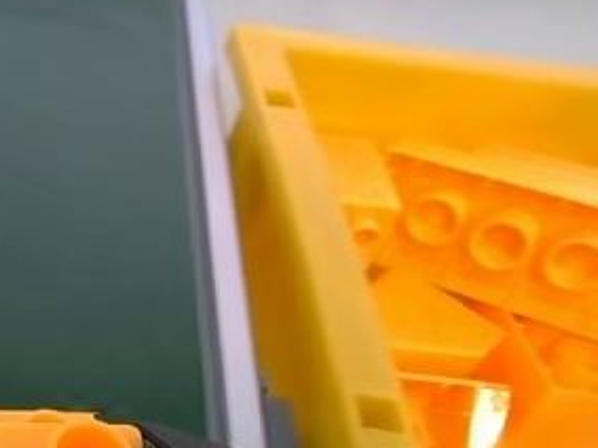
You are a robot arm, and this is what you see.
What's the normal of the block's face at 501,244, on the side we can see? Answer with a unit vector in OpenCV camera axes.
(-0.27, 0.13, -0.95)
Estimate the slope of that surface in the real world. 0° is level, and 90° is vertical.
69 degrees
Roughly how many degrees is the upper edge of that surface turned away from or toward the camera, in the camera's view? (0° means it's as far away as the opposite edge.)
toward by 9 degrees
